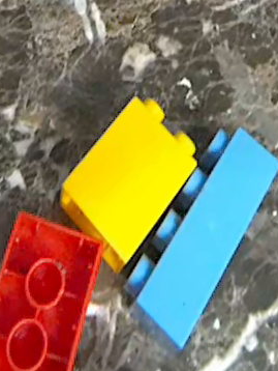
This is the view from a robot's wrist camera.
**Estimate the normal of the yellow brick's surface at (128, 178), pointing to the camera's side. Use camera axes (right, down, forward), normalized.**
x=0.12, y=-0.18, z=-0.98

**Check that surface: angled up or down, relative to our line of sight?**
Up.

